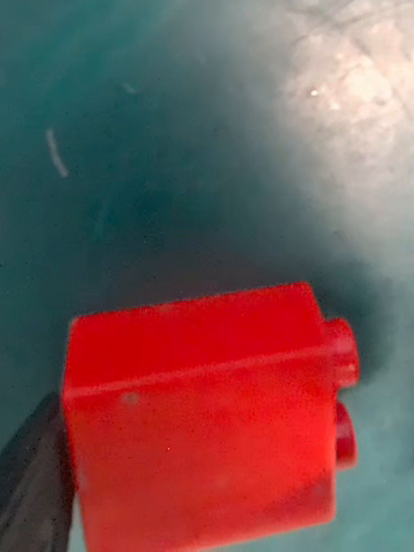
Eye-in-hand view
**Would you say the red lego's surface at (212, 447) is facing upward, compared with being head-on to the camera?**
no

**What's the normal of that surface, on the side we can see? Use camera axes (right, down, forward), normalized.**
[0.12, 0.54, -0.83]

